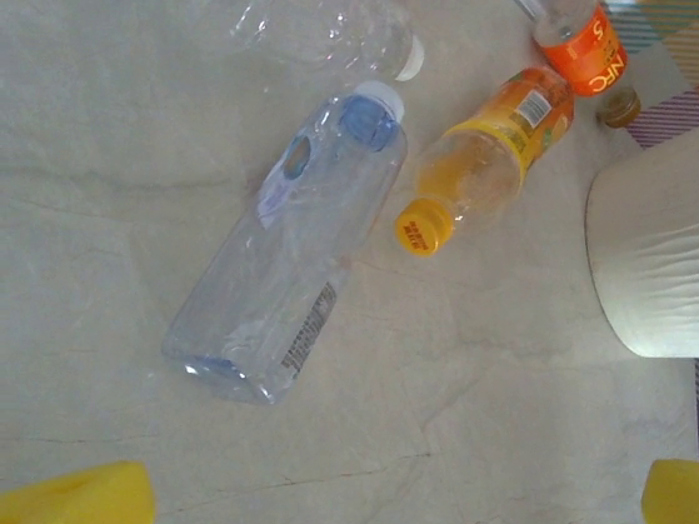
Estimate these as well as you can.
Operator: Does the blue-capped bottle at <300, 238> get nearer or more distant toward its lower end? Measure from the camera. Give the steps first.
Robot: Ends: lower <213, 389>; upper <388, 86>
Axis, upper to lower (right, down, forward): x=-0.36, y=0.74, z=-0.57
Result: nearer
